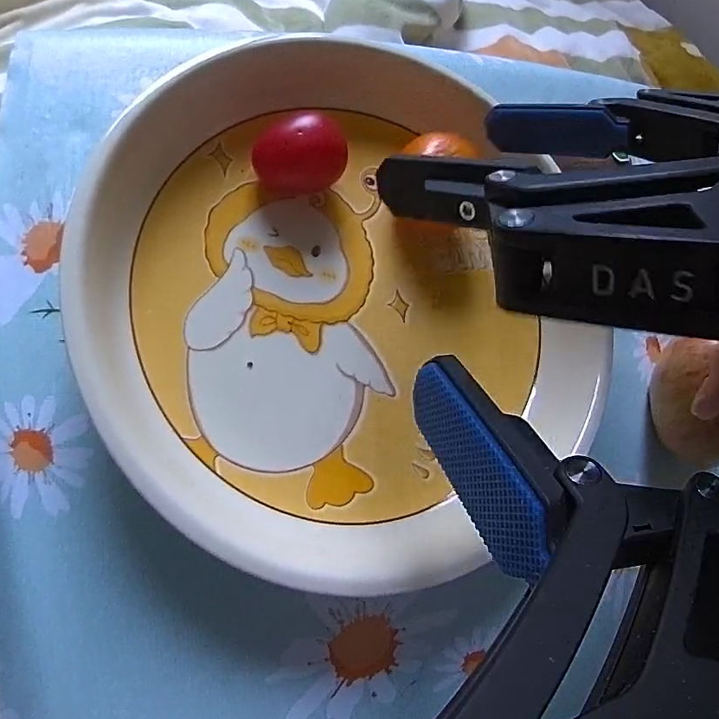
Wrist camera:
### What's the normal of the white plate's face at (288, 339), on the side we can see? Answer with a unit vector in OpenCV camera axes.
(0.39, -0.22, -0.89)

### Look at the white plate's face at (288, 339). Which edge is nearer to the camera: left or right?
The left edge.

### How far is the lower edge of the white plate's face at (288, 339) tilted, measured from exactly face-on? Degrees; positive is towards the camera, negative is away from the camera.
15

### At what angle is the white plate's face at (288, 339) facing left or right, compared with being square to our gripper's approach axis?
8 degrees right.

